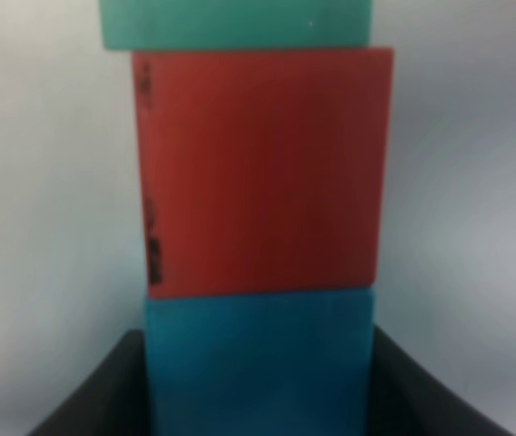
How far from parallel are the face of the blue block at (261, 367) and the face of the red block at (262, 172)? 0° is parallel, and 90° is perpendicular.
3 deg.
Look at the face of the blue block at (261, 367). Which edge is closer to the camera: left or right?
Left.
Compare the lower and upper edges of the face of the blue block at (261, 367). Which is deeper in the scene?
Lower.
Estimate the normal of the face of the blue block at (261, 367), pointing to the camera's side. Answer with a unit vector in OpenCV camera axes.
x=0.16, y=0.22, z=-0.96
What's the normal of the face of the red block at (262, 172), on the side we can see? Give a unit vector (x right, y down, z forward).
x=0.16, y=0.27, z=-0.95
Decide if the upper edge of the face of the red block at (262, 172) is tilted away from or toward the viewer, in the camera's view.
Toward.
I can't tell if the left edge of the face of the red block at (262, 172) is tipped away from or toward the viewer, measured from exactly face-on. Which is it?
Toward.
